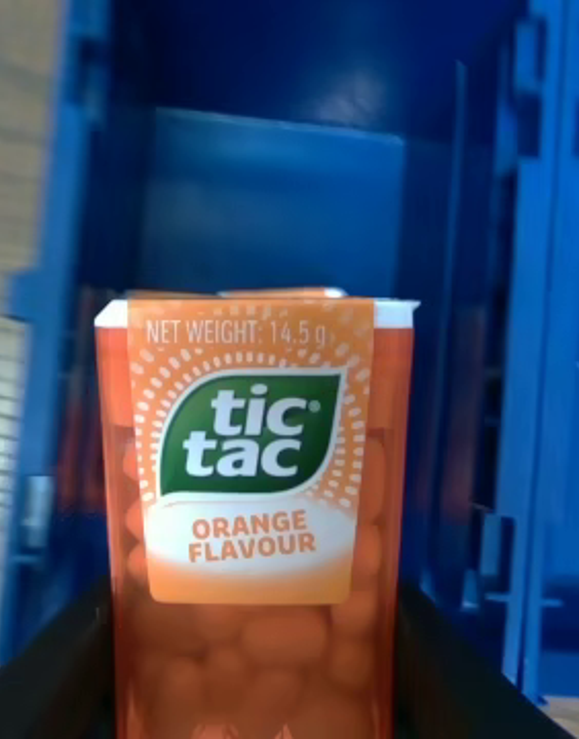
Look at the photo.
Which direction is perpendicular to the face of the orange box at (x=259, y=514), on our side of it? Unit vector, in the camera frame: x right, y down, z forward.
(0.07, 0.05, -1.00)
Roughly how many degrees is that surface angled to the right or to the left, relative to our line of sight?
1 degree right
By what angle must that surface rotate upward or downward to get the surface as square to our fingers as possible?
Turn it 24 degrees down
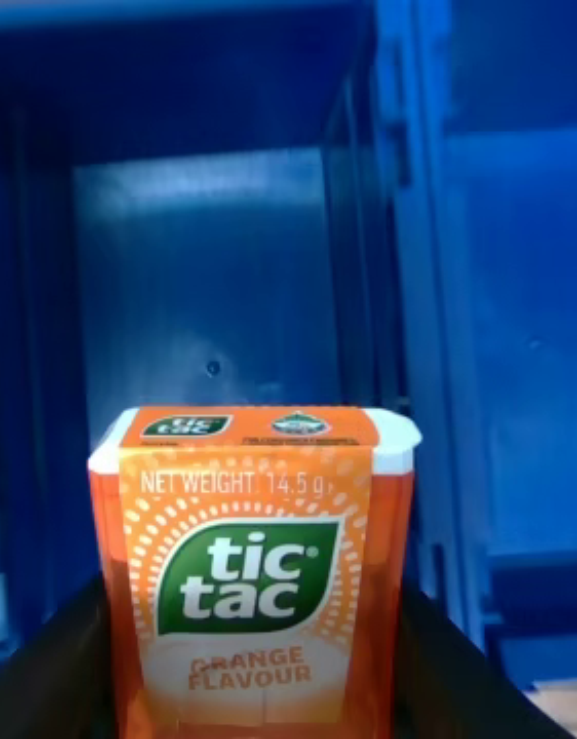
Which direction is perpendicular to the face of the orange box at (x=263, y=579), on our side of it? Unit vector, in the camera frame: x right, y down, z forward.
(0.07, 0.17, -0.98)
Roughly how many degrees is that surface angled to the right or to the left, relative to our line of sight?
2 degrees right
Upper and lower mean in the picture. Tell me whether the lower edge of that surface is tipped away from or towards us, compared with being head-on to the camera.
Away
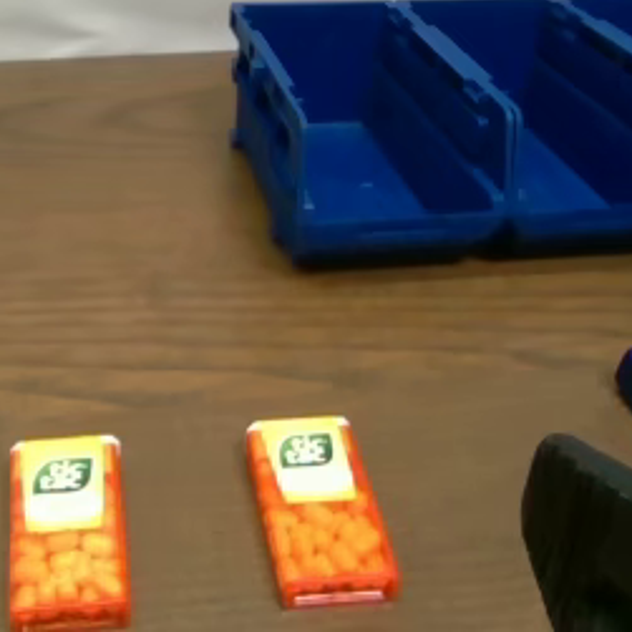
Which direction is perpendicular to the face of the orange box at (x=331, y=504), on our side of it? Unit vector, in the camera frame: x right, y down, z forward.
(0.09, -0.72, -0.69)
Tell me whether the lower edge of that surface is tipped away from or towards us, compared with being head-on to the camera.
Towards
